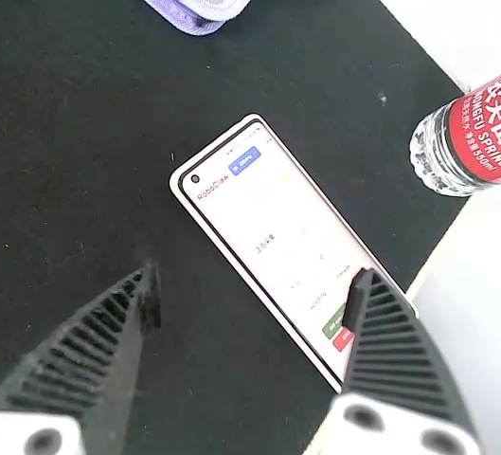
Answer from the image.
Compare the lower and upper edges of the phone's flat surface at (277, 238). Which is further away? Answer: upper
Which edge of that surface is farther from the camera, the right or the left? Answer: right
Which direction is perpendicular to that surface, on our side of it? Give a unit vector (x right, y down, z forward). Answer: (0.42, -0.19, -0.89)
